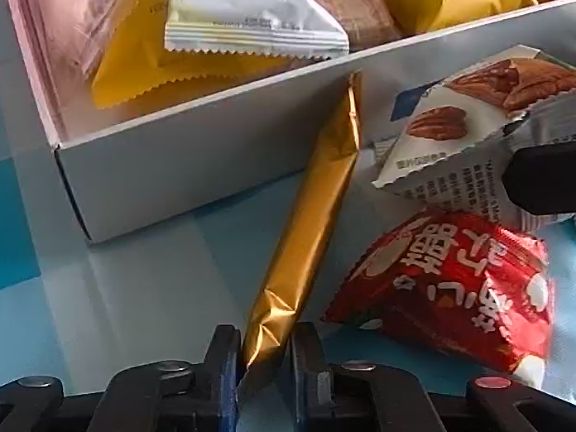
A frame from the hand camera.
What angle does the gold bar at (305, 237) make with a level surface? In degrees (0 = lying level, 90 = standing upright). 1°
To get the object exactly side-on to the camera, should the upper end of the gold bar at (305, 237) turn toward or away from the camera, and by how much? Turn it 35° toward the camera
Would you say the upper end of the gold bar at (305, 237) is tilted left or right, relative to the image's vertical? Right
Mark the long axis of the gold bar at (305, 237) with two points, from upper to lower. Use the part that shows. (363, 74) and (244, 399)
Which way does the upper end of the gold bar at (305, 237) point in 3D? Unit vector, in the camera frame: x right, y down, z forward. [0.31, -0.78, 0.55]
